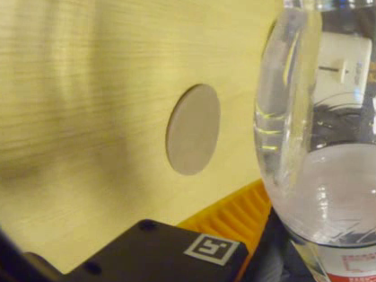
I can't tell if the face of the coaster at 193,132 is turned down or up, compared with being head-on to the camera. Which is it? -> Down.
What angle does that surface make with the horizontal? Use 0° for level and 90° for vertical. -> 2°.
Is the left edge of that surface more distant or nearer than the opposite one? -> Nearer.
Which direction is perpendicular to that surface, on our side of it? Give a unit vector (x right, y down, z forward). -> (0.82, 0.23, -0.52)
